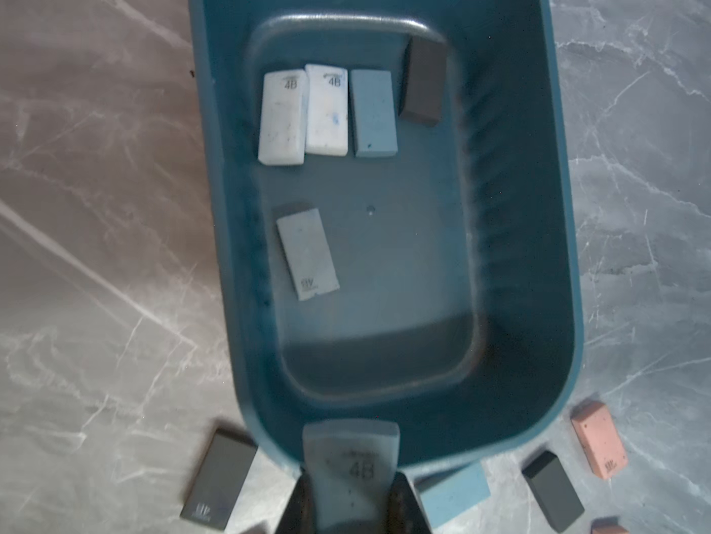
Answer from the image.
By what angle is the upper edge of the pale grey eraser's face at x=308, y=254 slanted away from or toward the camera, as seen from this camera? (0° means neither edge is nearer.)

away from the camera by 7°

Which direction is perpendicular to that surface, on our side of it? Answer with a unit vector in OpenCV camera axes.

(0.21, -0.09, -0.97)

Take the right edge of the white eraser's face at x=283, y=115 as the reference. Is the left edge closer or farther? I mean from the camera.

farther

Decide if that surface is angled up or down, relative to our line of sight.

up

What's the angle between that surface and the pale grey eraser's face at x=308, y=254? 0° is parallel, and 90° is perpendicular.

24°

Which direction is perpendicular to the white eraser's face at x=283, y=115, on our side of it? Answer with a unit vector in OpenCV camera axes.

(-0.21, -0.08, -0.98)

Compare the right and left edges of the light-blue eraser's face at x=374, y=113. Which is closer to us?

the left edge

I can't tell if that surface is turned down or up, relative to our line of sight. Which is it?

up

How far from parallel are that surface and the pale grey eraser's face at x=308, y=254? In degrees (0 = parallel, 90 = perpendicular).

0°

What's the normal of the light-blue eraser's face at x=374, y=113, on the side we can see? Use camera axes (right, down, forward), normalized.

(0.21, -0.10, -0.97)

